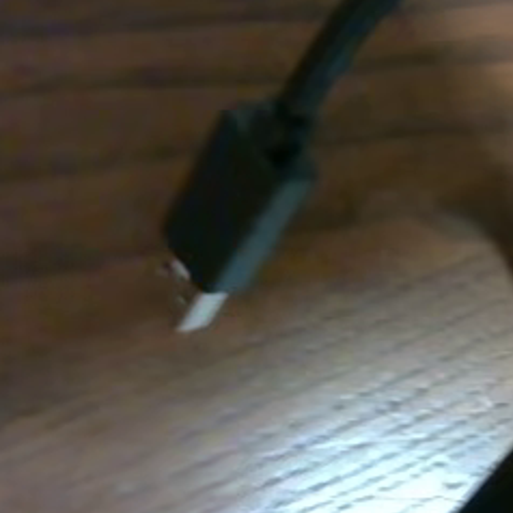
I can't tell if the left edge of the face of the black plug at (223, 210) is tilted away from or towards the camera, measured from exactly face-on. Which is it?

away

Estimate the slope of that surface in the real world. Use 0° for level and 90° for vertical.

49 deg

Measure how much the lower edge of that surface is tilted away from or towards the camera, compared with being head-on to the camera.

6 deg away

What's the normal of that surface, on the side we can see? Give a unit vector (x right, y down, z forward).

[-0.75, 0.11, -0.65]

